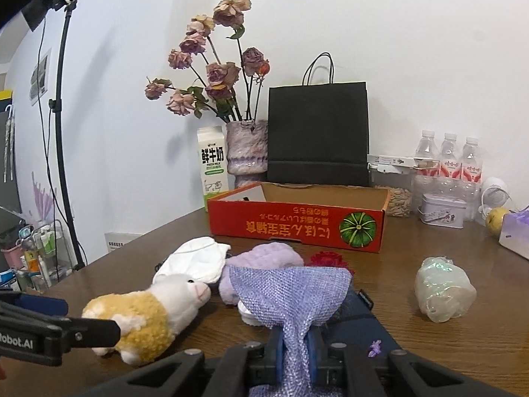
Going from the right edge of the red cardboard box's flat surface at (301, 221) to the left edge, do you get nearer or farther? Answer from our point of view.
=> farther
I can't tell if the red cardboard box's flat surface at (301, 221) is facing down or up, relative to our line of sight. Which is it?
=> down
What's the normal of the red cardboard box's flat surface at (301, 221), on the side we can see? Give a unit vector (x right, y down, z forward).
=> (-0.44, 0.24, -0.87)
